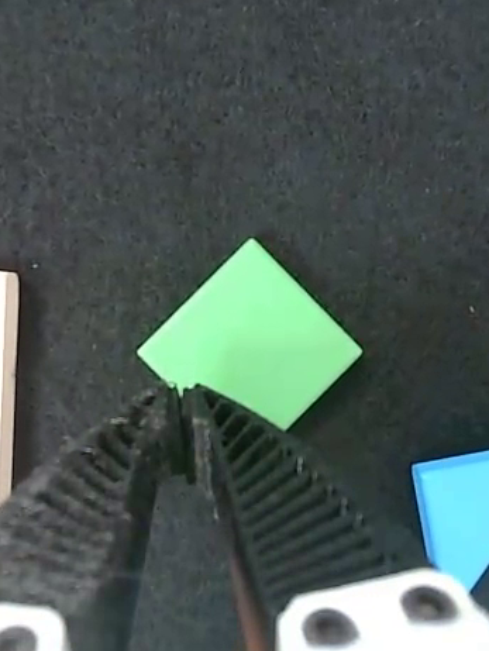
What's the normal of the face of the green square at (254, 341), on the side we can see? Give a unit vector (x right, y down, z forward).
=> x=0.06, y=0.04, z=-1.00
